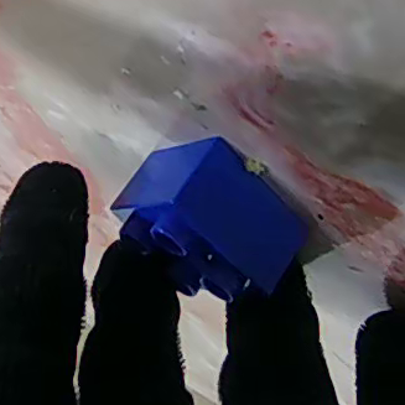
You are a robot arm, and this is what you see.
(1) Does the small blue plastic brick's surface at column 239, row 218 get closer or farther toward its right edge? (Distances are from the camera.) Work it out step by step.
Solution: Normal (right, down, forward): [0.67, -0.21, -0.71]
Result: farther
